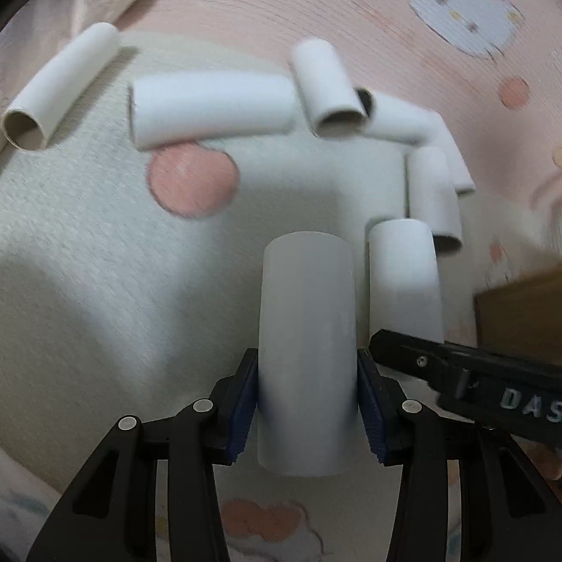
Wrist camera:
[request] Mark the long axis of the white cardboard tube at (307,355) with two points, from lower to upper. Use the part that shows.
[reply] (306,476) and (308,232)
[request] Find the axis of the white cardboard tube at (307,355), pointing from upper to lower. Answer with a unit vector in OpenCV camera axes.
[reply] x=-0.03, y=0.97, z=-0.25
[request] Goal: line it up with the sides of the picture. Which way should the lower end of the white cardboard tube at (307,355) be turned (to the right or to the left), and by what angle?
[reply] 0 degrees
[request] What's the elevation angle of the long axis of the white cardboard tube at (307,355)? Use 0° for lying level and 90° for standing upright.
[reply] 0 degrees
